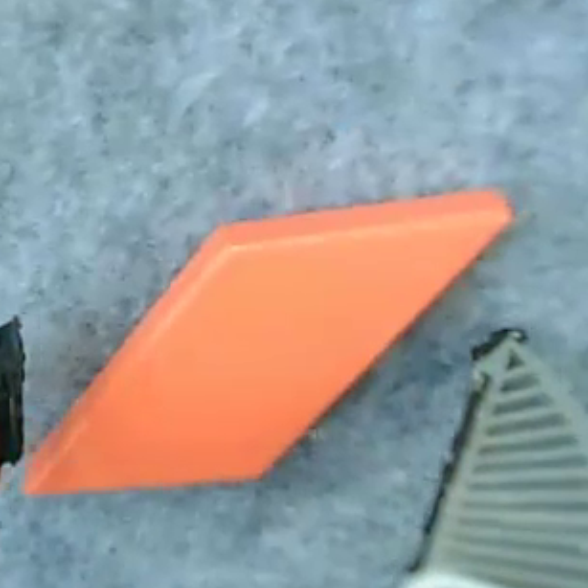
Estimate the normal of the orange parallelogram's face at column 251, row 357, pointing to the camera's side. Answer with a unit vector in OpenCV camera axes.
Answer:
x=0.12, y=0.45, z=-0.89
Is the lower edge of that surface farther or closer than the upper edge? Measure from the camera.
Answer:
farther
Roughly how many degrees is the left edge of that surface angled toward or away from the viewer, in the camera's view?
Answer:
toward by 5°
